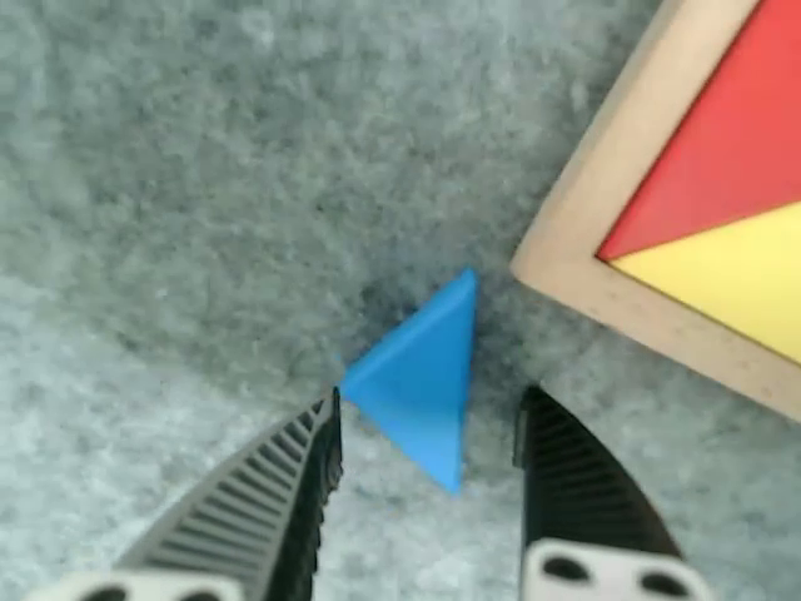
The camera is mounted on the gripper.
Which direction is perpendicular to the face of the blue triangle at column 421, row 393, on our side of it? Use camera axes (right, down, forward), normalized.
x=0.01, y=0.43, z=-0.90
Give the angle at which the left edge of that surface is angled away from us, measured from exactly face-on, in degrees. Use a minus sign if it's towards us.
-3
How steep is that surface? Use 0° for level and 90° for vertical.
2°
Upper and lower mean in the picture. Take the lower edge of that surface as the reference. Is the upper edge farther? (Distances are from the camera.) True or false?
false
